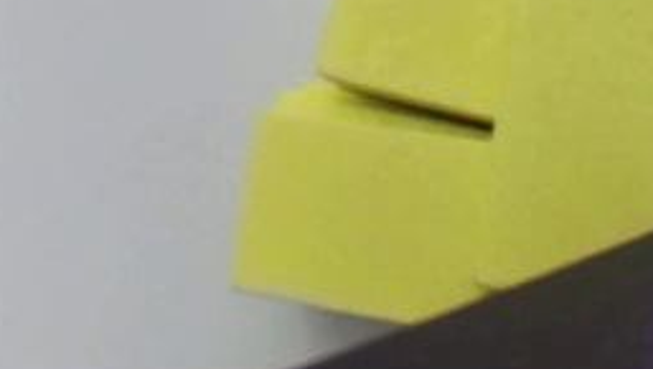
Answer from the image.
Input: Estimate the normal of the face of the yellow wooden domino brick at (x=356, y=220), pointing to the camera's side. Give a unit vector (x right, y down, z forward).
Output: (-0.34, -0.13, -0.93)
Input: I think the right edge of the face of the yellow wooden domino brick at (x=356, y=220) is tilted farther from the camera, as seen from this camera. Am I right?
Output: Nope.
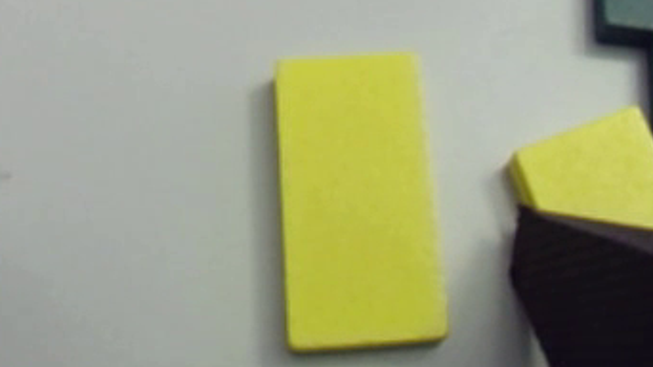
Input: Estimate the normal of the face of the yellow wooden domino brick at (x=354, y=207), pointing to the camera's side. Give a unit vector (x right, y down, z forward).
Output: (0.02, -0.27, -0.96)
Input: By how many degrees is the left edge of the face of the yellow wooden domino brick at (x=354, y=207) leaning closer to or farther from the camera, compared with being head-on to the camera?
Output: Closer by 3°.
